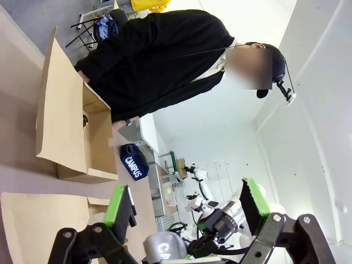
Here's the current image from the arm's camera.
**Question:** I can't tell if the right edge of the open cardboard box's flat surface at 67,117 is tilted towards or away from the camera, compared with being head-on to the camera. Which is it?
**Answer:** Away

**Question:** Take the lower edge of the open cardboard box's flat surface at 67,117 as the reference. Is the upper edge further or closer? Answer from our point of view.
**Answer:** Further

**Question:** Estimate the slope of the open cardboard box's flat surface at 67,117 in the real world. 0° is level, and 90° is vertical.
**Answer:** 13°

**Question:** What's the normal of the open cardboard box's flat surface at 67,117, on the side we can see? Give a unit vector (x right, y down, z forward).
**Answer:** [0.97, -0.17, 0.15]

